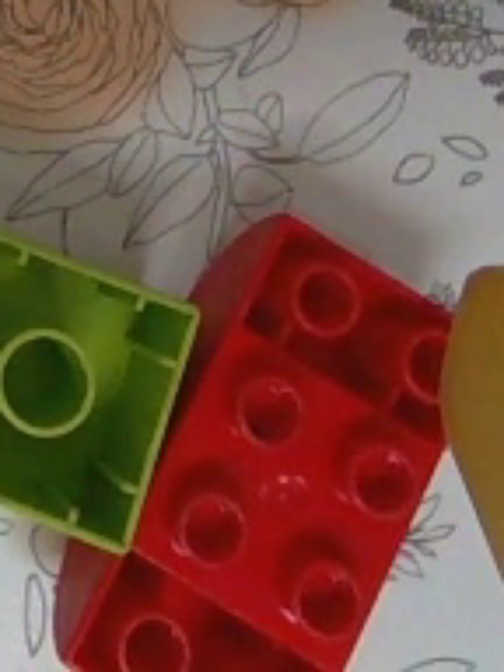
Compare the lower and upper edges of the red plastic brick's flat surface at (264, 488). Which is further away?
The lower edge.
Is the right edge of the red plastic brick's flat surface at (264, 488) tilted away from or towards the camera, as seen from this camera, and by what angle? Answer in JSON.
{"direction": "away", "degrees": 21}
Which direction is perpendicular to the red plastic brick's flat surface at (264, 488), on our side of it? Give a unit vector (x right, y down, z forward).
[0.36, 0.07, -0.93]
